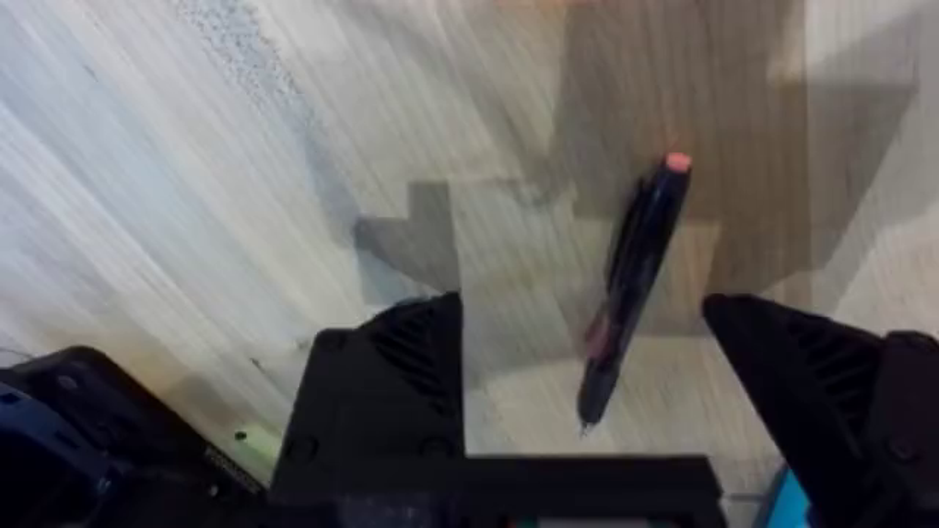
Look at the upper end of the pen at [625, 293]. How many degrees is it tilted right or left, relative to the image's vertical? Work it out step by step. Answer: Ends: upper [670, 151]; lower [580, 433]
Result: right by 18°
